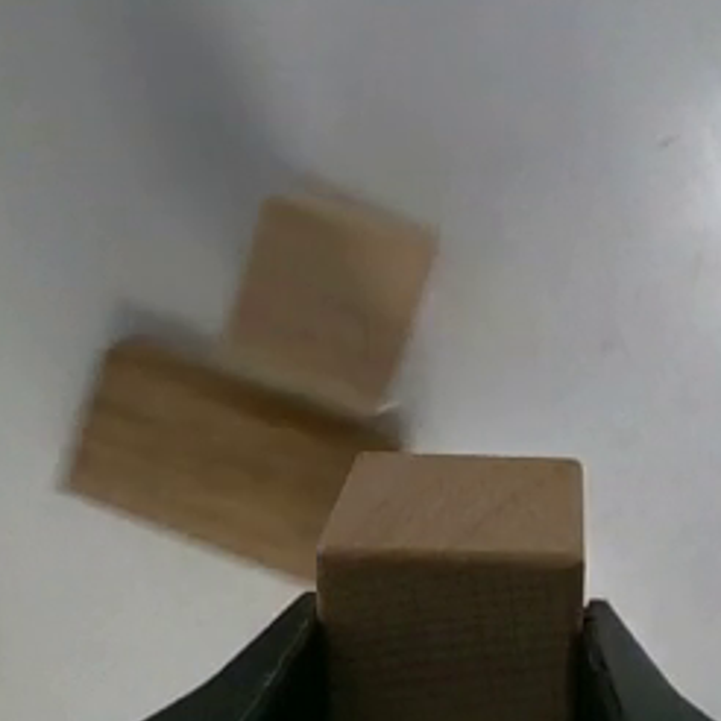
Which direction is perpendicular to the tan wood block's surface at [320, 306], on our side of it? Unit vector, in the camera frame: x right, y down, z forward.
[-0.08, 0.24, -0.97]

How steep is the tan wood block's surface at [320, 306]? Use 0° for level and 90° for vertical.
1 deg

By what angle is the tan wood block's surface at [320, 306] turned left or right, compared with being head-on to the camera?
6 deg left

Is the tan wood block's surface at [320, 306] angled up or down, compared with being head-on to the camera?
down

